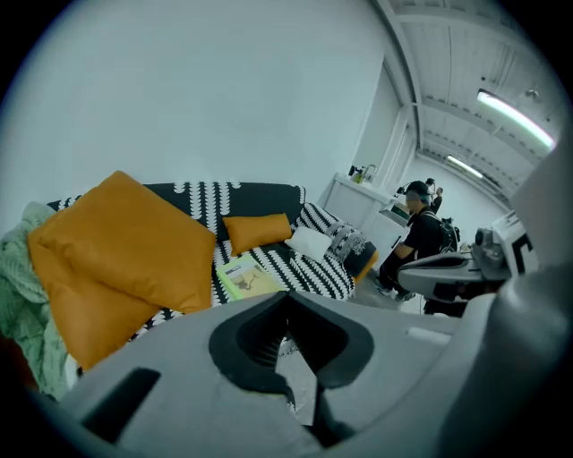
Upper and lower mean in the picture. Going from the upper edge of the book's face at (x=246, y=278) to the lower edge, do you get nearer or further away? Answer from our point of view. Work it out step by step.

Normal (right, down, forward): [0.23, -0.81, -0.54]
Result: Nearer

